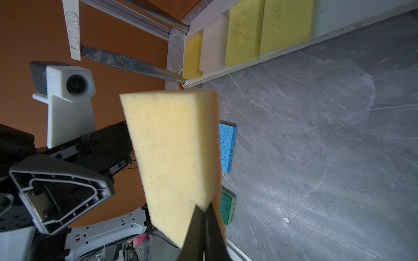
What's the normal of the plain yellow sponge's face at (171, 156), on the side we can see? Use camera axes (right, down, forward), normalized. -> [-0.55, 0.31, -0.77]
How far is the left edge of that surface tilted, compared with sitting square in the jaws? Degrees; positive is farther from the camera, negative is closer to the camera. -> 36
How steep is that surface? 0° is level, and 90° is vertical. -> 24°
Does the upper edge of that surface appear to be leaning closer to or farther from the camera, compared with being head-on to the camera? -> Closer
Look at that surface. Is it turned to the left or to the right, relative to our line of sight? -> Left
